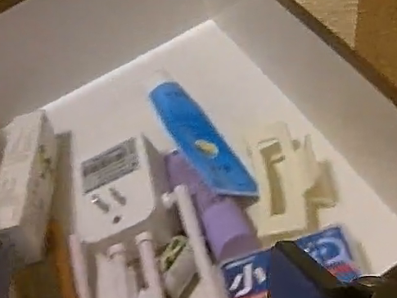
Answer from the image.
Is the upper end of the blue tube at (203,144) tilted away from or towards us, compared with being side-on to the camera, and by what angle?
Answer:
33° away from us
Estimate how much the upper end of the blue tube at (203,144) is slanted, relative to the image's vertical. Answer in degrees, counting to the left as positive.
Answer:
38
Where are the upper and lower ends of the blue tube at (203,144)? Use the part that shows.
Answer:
(156,86) and (249,203)
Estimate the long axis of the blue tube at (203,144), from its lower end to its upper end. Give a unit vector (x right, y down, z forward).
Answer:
(-0.52, -0.66, 0.54)
